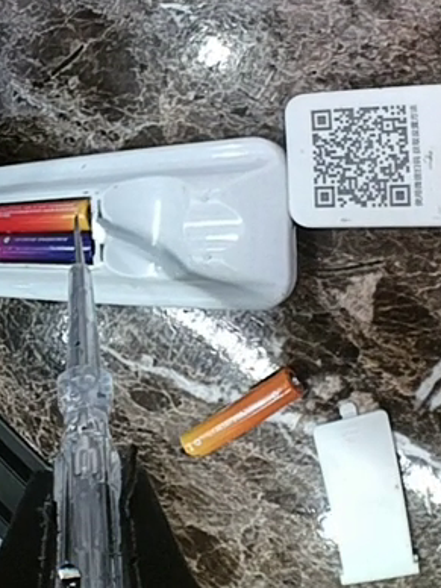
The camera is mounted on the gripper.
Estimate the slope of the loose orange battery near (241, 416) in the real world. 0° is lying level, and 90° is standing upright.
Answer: 1 degree
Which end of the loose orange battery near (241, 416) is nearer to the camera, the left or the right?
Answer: The right end
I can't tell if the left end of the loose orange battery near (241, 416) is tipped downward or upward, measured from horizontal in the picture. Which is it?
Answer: Downward
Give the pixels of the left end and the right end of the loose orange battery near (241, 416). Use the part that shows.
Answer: (183, 452) and (297, 378)
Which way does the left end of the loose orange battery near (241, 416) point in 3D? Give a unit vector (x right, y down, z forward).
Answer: [-0.74, 0.60, 0.31]
